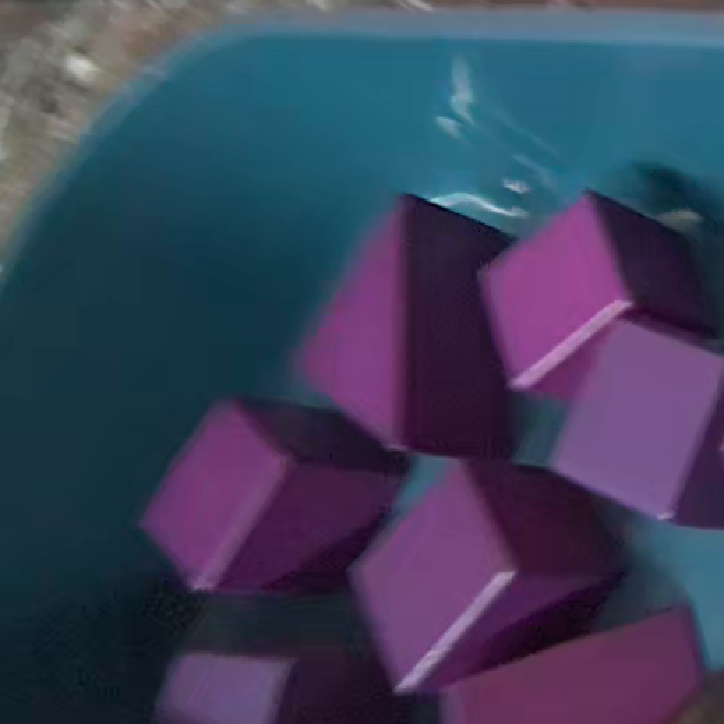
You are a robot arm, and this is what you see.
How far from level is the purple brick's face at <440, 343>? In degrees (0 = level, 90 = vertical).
84 degrees
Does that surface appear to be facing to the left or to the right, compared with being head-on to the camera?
right
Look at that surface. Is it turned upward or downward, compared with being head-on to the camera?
up
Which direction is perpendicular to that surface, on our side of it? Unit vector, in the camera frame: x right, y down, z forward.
[0.53, -0.31, -0.79]
